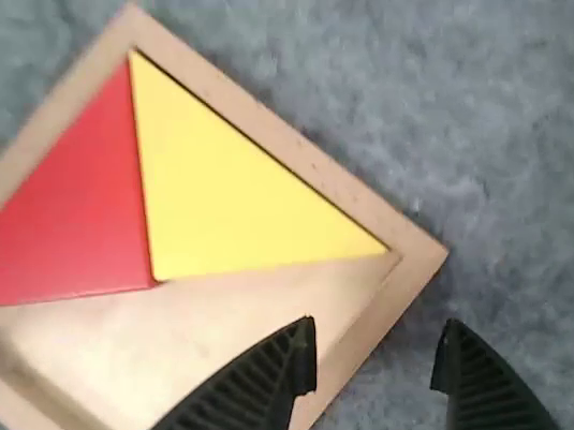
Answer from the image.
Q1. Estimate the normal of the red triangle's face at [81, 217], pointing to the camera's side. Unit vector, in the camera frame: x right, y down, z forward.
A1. [-0.14, -0.11, -0.98]

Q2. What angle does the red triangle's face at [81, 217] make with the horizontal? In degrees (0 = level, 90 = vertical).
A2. 1°

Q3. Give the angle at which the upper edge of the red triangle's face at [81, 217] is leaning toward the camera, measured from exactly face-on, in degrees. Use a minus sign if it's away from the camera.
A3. -6

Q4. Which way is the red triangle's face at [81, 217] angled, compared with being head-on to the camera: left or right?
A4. left

